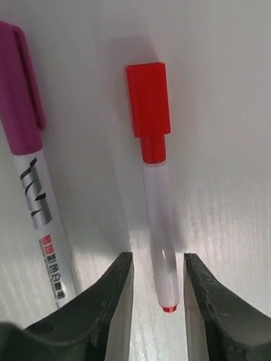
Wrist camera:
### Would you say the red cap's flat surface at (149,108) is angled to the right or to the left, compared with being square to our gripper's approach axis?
Right

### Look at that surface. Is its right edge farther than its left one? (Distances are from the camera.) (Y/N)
Y

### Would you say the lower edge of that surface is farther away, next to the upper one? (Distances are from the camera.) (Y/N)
Y

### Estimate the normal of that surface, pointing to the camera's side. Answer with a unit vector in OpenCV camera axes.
[0.14, 0.38, -0.91]

